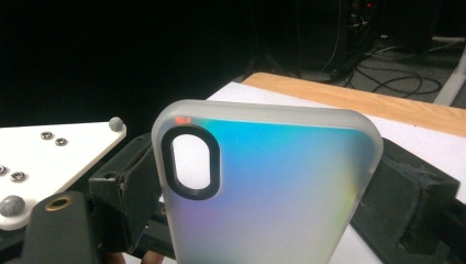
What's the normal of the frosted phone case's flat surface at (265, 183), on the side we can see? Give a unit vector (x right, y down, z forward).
[-0.05, 0.48, -0.87]
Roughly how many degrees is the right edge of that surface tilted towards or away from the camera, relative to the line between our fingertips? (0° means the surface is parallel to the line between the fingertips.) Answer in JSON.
{"direction": "towards", "degrees": 3}
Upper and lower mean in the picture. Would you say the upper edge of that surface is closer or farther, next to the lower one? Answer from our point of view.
Closer
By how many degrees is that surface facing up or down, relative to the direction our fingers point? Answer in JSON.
{"direction": "down", "degrees": 11}
